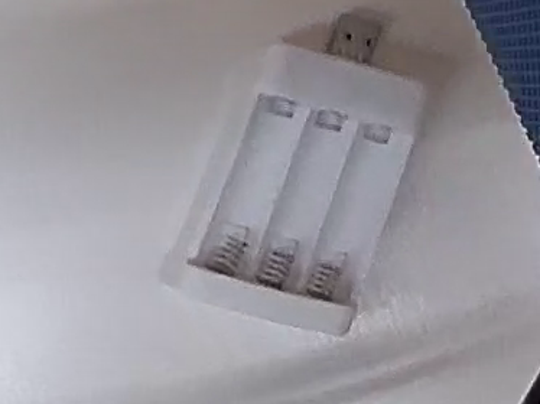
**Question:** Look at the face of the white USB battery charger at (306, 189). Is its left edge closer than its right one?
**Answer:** Yes.

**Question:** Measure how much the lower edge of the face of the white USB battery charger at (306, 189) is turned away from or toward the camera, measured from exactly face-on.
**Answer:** Away by 6 deg.

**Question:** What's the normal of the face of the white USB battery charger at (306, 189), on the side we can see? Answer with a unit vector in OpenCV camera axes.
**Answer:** (0.17, 0.11, -0.98)

